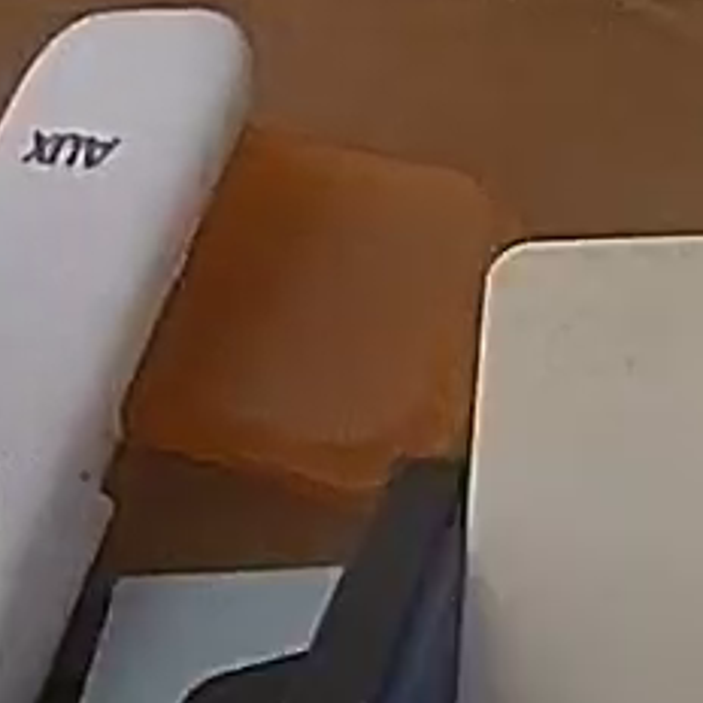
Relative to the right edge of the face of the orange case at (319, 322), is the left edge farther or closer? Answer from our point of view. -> farther
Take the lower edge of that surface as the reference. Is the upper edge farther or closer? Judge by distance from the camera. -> farther
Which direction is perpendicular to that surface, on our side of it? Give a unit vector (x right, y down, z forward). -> (-0.35, -0.48, -0.80)
